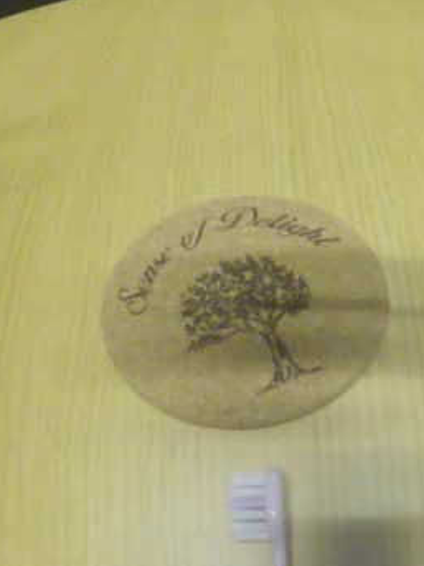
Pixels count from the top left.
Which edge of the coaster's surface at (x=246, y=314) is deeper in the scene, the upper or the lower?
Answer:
Upper.
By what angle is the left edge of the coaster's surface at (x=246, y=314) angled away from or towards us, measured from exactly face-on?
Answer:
Away by 5°.
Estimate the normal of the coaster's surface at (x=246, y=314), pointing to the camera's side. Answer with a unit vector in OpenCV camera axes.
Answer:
[-0.13, -0.53, -0.84]
